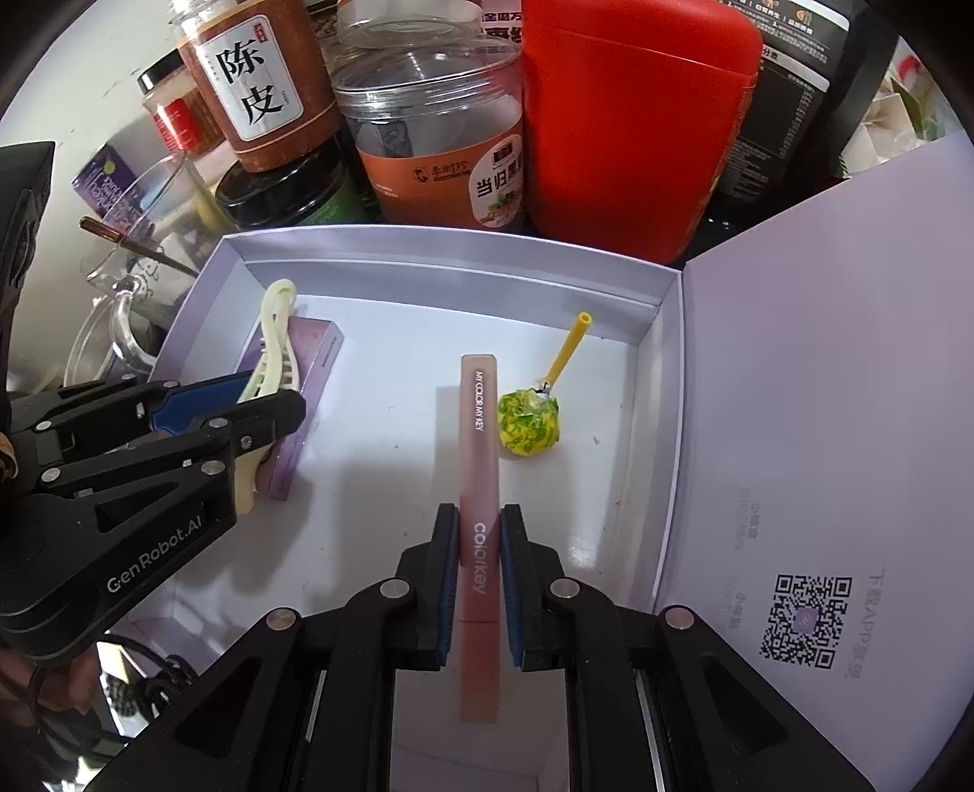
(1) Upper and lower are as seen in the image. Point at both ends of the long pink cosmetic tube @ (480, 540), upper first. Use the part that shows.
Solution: (479, 354) and (481, 722)
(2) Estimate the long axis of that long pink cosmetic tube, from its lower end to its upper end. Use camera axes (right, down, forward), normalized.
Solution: [-0.01, -0.95, 0.32]
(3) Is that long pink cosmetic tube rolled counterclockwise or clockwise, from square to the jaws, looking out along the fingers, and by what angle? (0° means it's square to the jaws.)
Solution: 0°
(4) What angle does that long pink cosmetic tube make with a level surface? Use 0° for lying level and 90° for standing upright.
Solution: 2°
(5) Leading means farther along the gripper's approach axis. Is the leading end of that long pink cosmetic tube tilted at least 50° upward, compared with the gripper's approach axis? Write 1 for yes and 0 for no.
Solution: 1
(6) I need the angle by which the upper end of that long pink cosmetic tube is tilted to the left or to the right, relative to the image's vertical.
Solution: 0°
